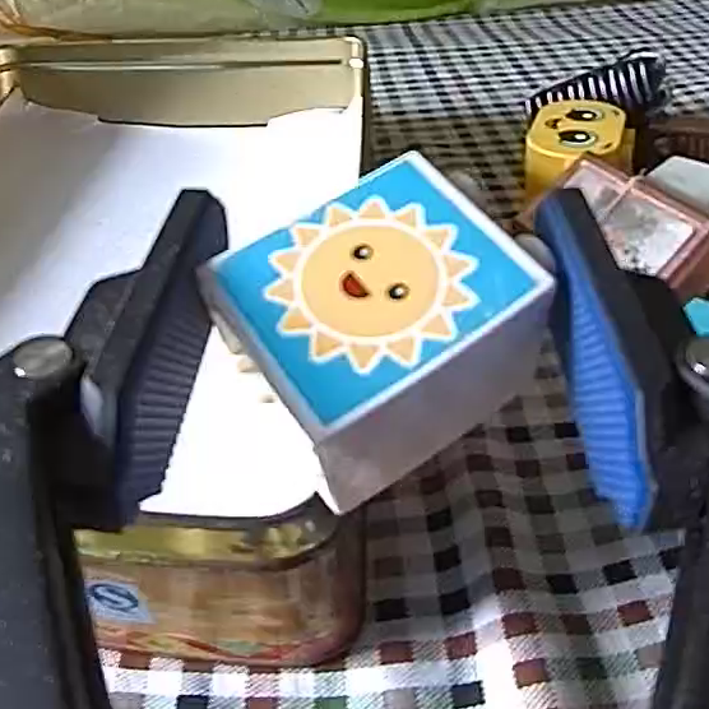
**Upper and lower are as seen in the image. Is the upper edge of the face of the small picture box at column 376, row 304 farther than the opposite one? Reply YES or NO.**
YES

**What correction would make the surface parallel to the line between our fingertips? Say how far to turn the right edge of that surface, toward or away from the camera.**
Turn it 2° away from the camera

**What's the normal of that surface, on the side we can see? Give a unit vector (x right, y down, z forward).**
[-0.05, -0.44, -0.90]

